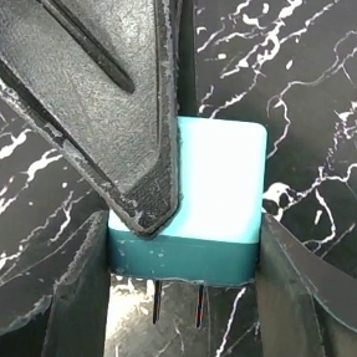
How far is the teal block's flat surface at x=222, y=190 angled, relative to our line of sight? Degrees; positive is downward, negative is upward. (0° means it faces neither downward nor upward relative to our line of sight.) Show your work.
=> Normal (right, down, forward): (0.01, -0.07, -1.00)
Result: -2
